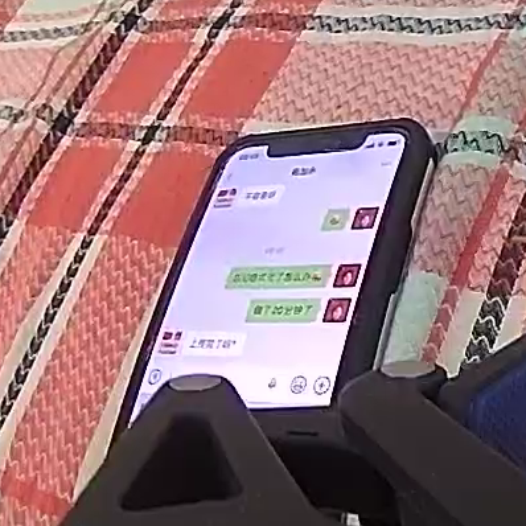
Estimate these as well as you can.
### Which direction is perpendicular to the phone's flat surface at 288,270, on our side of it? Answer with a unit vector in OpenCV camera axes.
x=-0.51, y=-0.60, z=-0.62

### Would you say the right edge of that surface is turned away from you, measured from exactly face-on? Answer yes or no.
No

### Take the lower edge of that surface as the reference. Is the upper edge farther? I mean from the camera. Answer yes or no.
Yes

